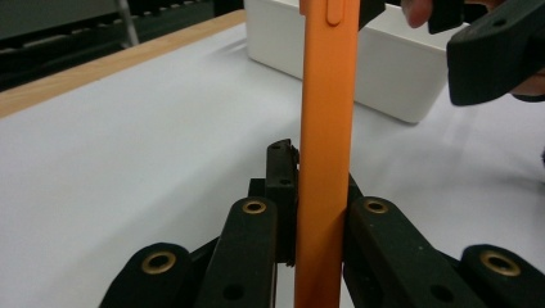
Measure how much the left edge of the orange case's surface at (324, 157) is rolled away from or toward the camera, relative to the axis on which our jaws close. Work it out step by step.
Normal (right, down, forward): (-0.01, 0.16, -0.99)
Line between the fingertips: (1.00, 0.00, 0.00)
Result: 0°
